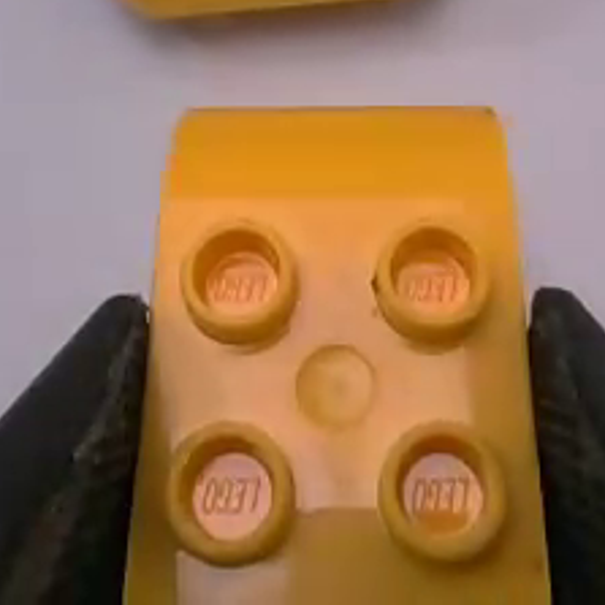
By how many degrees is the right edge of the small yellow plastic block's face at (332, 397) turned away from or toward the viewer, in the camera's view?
1 degree toward the viewer
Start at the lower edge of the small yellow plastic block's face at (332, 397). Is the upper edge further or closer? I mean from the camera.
Further
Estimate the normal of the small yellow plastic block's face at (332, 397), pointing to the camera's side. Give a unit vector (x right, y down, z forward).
(-0.05, -0.23, -0.97)
